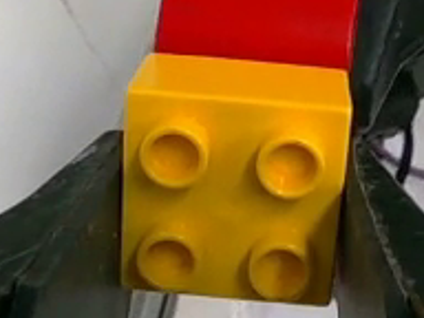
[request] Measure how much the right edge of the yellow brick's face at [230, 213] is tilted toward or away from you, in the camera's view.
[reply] Toward me by 4°.
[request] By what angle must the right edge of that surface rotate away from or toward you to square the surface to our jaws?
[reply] Turn it away from me by 1°.
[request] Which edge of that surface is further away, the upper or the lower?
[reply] The lower edge.
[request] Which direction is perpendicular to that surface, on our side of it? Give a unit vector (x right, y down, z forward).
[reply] x=-0.09, y=0.34, z=-0.94
